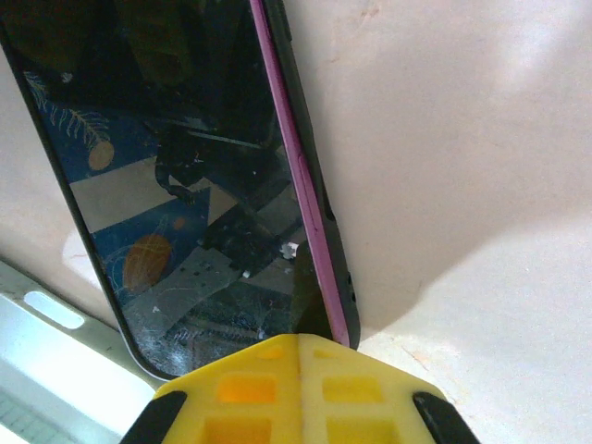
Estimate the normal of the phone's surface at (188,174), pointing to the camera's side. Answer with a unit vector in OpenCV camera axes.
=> [-0.28, 0.35, -0.89]
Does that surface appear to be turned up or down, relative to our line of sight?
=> Down
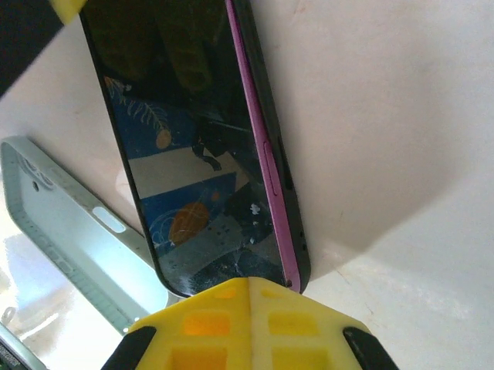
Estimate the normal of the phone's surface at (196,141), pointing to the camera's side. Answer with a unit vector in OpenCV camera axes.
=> [-0.45, 0.28, -0.85]
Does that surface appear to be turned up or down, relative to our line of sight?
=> Down
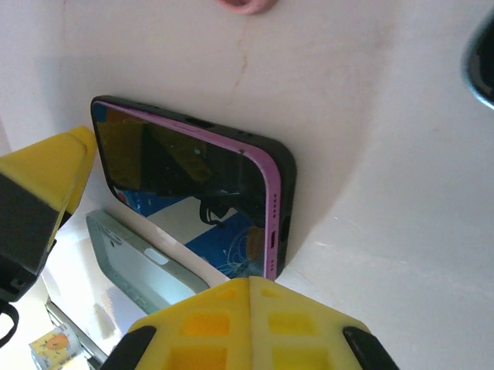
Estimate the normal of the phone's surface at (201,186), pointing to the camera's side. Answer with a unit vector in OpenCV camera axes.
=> [-0.64, 0.38, -0.66]
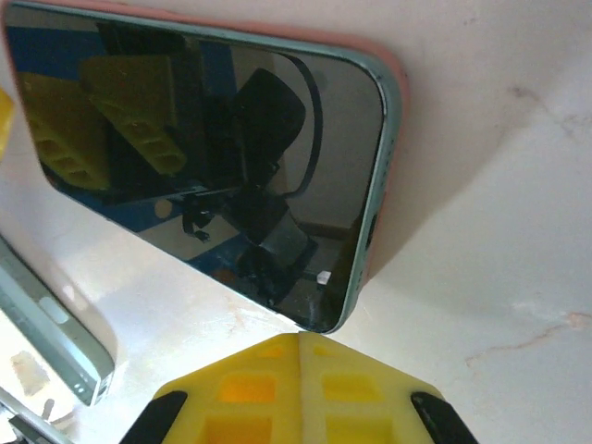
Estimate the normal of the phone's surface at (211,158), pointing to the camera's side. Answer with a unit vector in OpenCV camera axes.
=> [-0.49, 0.36, -0.79]
